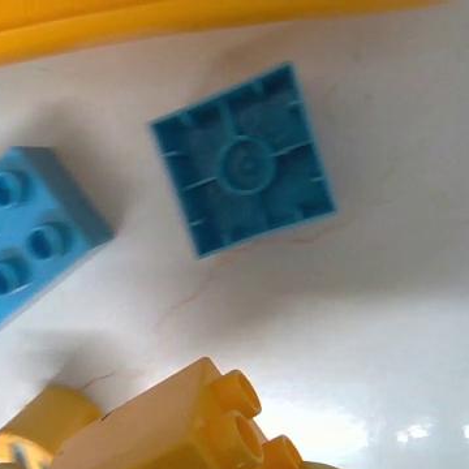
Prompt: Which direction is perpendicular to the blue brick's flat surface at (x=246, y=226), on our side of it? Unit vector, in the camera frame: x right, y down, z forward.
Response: (-0.14, 0.14, -0.98)

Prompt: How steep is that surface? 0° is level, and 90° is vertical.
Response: 2 degrees.

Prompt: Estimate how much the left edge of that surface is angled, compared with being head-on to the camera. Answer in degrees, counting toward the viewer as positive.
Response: -7

